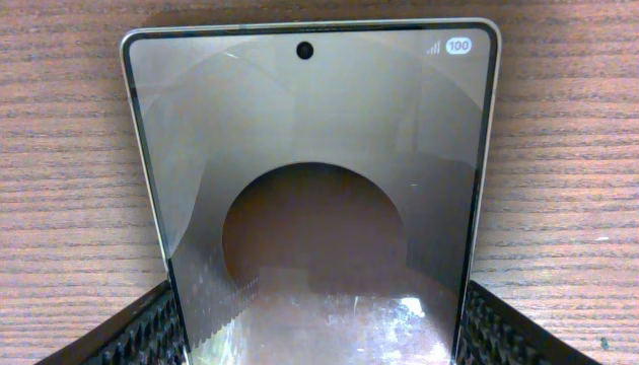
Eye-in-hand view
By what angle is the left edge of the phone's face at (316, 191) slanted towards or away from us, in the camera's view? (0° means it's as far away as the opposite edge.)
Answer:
3° away from us
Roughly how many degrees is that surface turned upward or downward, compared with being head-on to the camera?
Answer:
21° downward
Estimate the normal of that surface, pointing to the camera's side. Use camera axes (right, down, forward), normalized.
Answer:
x=-0.05, y=0.33, z=-0.94
